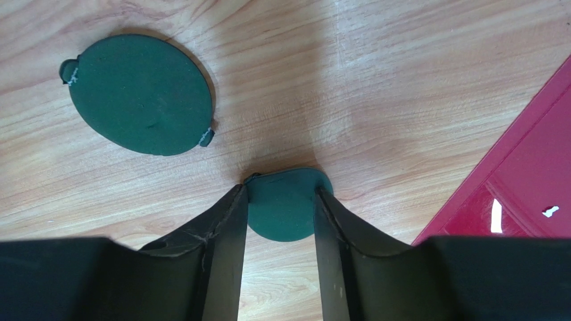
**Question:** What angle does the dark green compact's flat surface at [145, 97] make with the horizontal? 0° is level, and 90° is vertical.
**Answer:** 3°

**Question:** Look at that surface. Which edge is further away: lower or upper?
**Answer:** The lower edge

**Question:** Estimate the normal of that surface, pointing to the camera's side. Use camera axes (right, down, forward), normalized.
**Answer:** [0.08, 0.56, -0.83]

